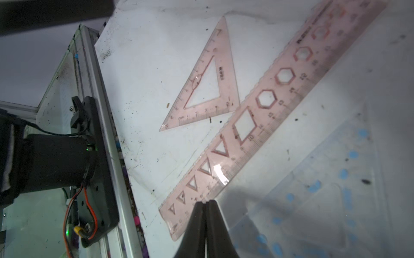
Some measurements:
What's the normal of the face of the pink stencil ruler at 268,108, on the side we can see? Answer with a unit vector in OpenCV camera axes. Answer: (-0.48, -0.14, -0.86)
